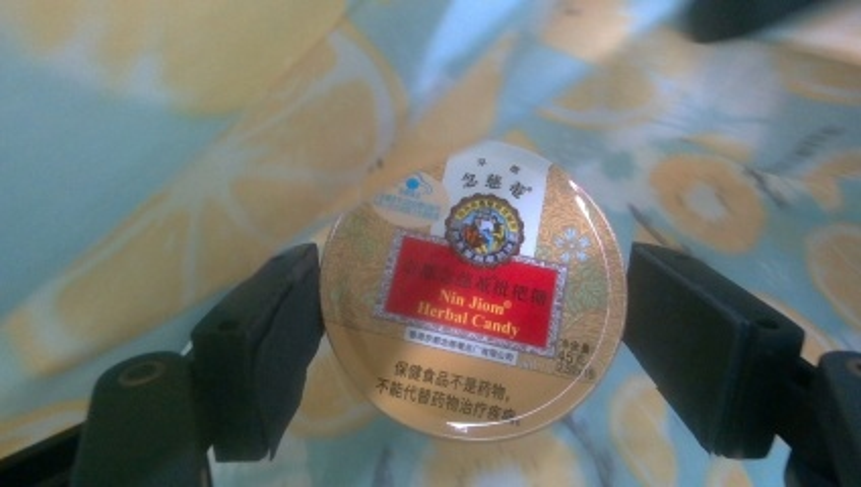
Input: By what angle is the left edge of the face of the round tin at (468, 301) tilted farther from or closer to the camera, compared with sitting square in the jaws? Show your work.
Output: Normal (right, down, forward): [-0.01, -0.24, -0.97]
Line between the fingertips: [1.00, 0.00, 0.00]
Result: Farther from the camera by 1°.
